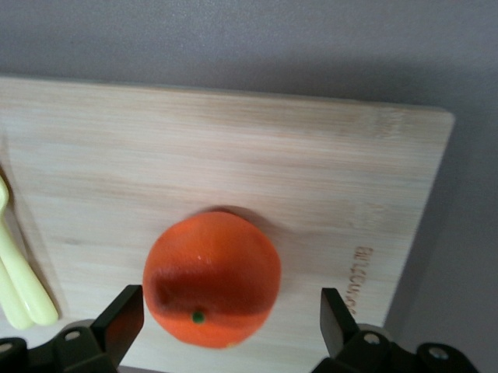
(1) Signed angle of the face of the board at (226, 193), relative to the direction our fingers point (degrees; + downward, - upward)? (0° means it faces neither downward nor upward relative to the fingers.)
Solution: 20
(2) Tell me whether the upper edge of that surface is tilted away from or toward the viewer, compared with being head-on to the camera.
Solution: toward
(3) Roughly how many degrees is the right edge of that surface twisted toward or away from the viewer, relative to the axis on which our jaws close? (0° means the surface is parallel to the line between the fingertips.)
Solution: toward by 6°
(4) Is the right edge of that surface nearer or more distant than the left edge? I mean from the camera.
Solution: nearer
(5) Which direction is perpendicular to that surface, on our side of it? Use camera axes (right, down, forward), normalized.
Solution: (-0.11, 0.41, -0.90)
